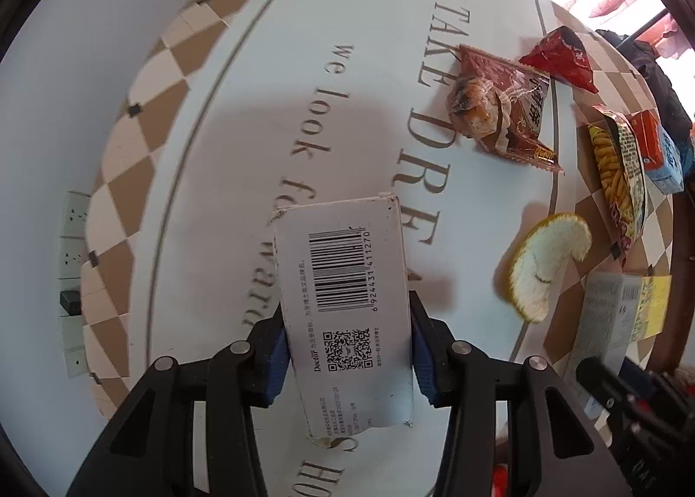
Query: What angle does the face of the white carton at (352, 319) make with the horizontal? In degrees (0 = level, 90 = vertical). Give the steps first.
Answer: Normal (right, down, forward): [0.00, 0.06, -1.00]
Up: [-0.03, 0.01, -1.00]
Result: 4 degrees
